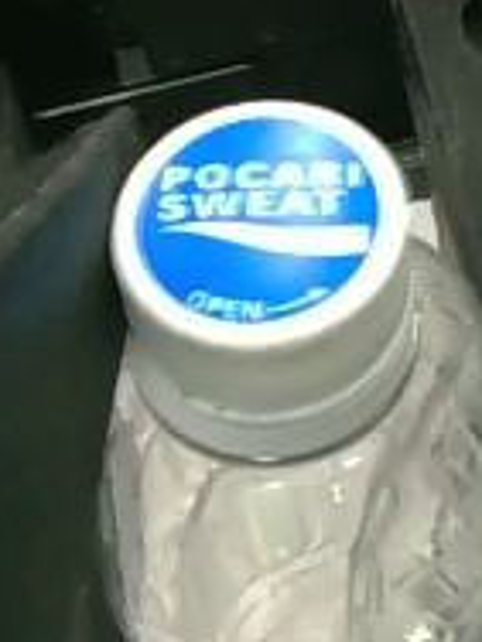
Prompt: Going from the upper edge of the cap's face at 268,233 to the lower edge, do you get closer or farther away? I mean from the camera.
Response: closer

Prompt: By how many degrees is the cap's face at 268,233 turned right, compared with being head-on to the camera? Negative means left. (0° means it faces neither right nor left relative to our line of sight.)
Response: -6

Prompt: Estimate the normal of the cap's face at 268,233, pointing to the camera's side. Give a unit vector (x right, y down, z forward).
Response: x=-0.11, y=-0.42, z=-0.90

